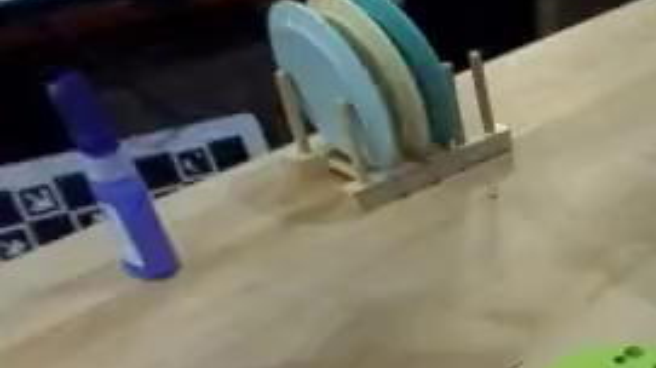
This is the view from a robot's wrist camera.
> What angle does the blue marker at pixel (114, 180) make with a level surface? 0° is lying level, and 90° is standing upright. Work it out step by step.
Ends: lower (159, 279); upper (66, 73)
Axis, upper to lower (right, down, forward): [0.23, 0.90, 0.36]
Up: [-0.21, -0.89, -0.42]
Result: 86°.
